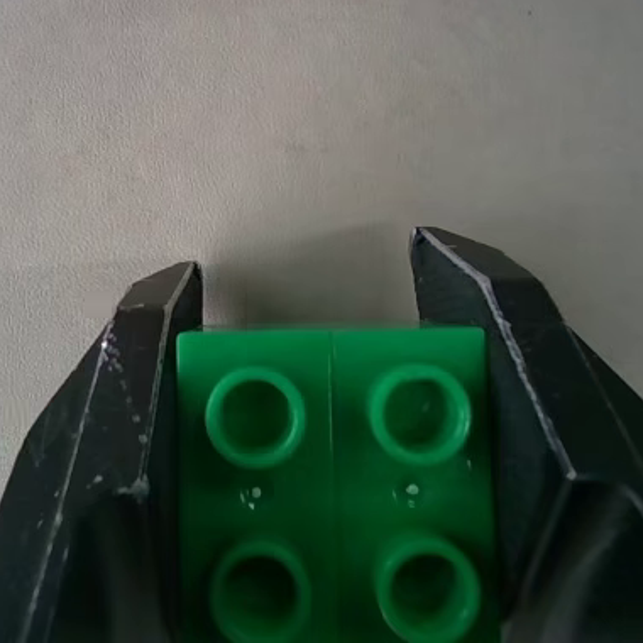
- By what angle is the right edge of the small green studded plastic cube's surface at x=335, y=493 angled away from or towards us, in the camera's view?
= 6° away
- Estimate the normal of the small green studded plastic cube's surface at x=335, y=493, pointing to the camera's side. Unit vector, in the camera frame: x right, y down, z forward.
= [0.08, -0.07, -0.99]
